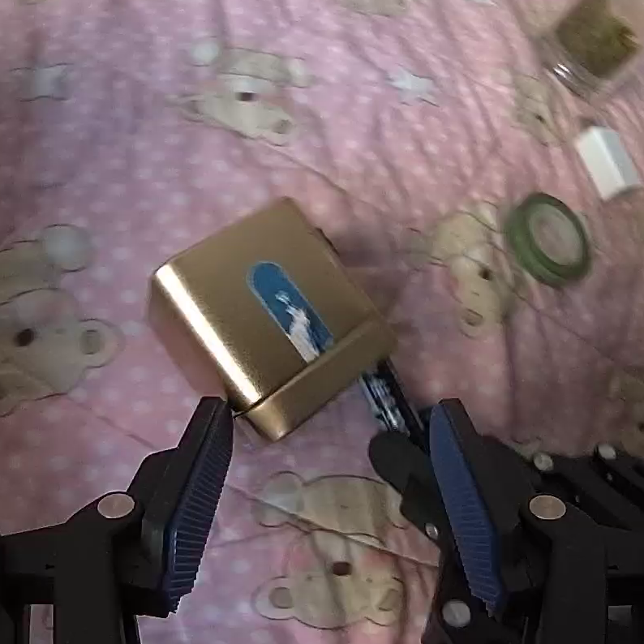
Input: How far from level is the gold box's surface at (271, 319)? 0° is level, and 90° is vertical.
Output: 1 degree
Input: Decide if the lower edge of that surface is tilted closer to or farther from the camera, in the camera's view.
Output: closer to the camera
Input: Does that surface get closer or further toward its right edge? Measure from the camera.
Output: further
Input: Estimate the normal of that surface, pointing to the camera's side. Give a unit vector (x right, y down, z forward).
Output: [0.33, -0.26, -0.91]
